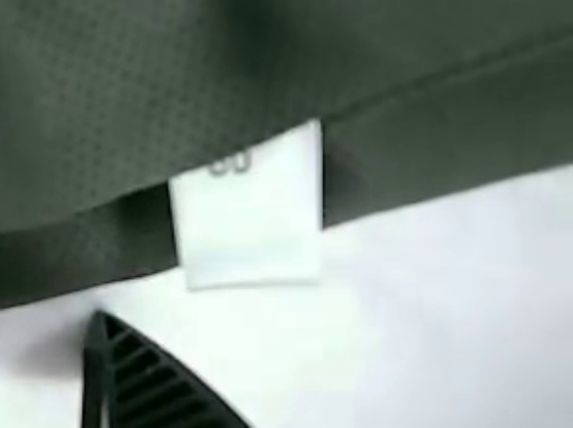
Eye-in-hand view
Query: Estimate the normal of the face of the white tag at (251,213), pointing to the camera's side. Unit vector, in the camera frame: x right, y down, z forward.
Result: [0.35, 0.37, -0.86]
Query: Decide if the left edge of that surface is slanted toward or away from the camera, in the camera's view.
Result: Toward
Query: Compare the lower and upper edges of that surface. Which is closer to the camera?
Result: Upper
